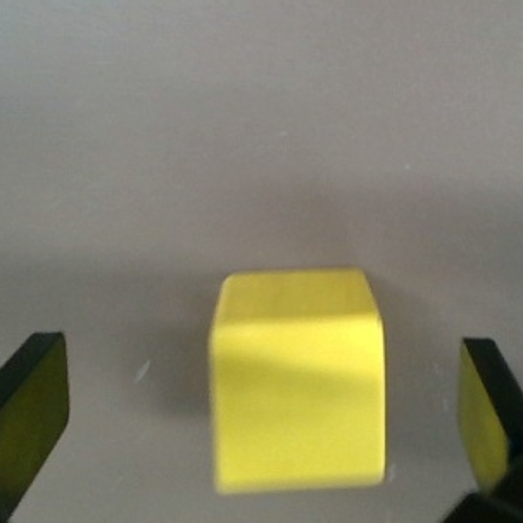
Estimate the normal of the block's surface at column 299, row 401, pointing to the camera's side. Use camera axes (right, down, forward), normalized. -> [-0.05, 0.26, -0.96]
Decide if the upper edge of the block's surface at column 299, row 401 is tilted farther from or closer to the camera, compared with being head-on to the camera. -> closer to the camera
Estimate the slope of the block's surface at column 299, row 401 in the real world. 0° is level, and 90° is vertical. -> 1°
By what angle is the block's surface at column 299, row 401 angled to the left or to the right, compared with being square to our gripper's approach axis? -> 1° to the right
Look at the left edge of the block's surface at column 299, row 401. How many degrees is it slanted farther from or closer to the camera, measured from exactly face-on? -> 0°
